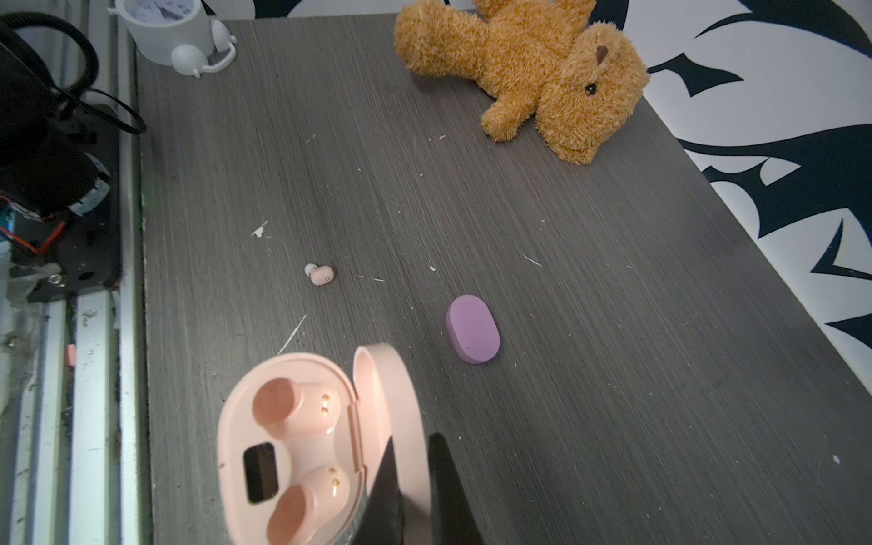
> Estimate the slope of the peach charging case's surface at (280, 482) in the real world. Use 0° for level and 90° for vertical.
24°
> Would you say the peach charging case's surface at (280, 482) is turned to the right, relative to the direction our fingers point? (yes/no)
yes
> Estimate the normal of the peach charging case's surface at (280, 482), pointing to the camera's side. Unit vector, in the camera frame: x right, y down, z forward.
[0.52, -0.12, -0.85]
